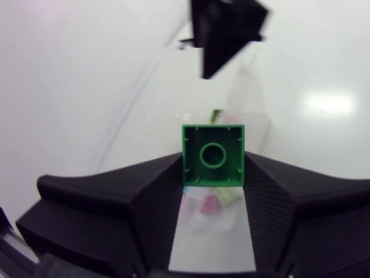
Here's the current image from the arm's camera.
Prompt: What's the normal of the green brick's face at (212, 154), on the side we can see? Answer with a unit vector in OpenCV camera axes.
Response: (-0.18, 0.11, -0.98)

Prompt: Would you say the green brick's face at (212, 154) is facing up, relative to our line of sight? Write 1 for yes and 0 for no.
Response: 0

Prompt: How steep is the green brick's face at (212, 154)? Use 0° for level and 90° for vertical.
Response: 41°.

